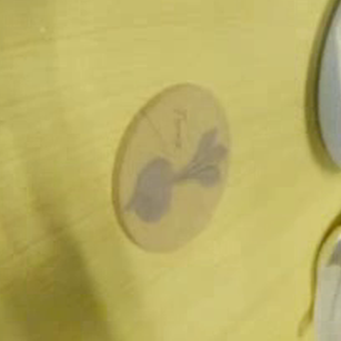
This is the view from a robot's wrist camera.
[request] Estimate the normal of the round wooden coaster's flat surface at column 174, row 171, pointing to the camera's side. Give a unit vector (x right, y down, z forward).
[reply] [0.78, 0.23, -0.59]
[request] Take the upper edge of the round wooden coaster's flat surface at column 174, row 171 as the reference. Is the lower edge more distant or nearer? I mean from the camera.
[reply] more distant
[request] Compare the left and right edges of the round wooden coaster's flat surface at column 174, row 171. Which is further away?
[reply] the right edge
